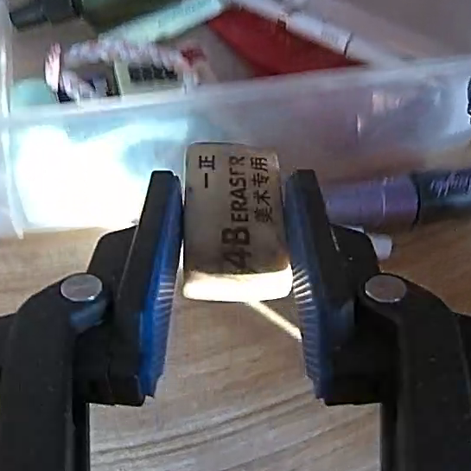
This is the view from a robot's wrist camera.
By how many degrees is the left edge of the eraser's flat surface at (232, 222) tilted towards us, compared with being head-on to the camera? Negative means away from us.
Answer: -1
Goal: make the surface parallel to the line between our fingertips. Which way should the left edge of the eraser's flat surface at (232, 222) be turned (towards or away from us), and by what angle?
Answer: turn it 1° towards us
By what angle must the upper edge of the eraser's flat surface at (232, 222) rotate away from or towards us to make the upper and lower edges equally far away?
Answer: turn it 29° towards us
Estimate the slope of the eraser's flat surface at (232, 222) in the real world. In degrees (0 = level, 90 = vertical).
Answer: 10°
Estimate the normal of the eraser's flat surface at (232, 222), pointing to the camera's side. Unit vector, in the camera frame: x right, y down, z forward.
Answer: [-0.01, -0.46, -0.89]
